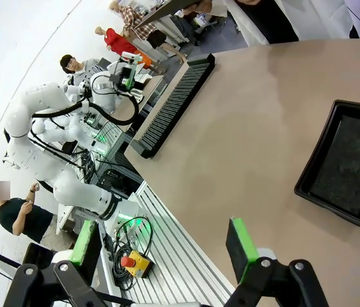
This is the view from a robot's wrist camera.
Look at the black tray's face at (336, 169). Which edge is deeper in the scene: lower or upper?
The upper edge.
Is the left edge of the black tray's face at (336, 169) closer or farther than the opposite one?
Farther.
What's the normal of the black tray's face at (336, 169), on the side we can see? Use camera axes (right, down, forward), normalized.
(-0.74, -0.50, -0.44)
